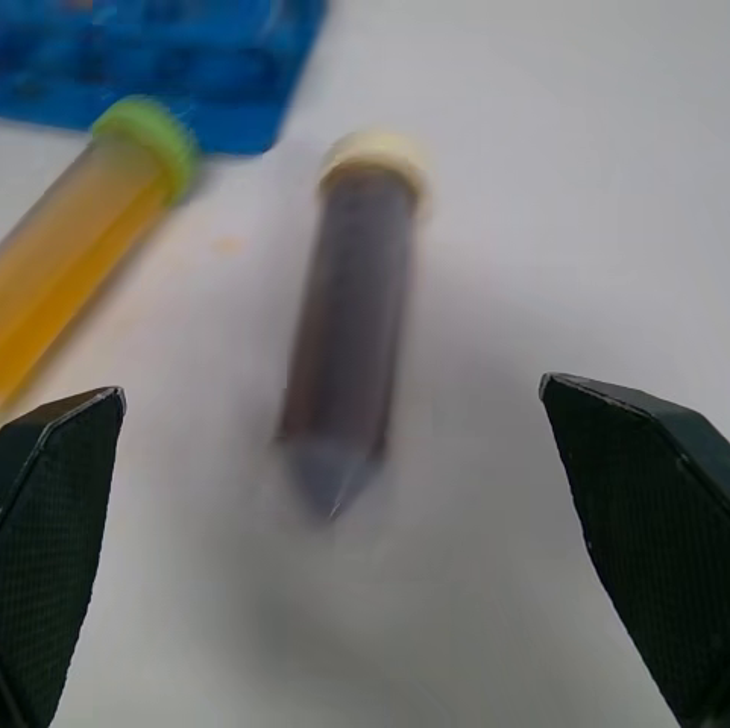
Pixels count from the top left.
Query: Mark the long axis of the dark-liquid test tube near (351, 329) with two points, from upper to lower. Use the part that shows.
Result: (382, 132) and (321, 516)
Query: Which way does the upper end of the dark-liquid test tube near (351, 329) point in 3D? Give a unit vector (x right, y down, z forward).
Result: x=0.12, y=-0.86, z=0.50
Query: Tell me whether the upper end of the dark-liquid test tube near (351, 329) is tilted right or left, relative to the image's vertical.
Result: right
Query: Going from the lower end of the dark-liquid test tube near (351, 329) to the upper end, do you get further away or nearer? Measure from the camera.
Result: further away
